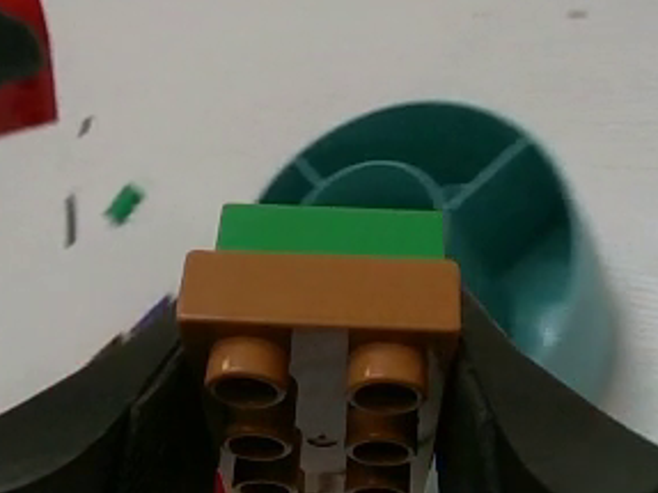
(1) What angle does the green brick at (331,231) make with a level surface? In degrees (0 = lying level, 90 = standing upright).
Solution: 24 degrees
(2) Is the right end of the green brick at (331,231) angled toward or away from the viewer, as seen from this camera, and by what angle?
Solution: Toward by 2 degrees
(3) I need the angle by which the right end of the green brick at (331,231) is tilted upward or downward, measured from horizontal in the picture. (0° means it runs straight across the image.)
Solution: Down by 2 degrees
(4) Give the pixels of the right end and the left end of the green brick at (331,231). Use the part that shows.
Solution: (444,236) and (217,226)
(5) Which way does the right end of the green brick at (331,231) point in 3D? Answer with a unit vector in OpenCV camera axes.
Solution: [1.00, 0.04, -0.04]
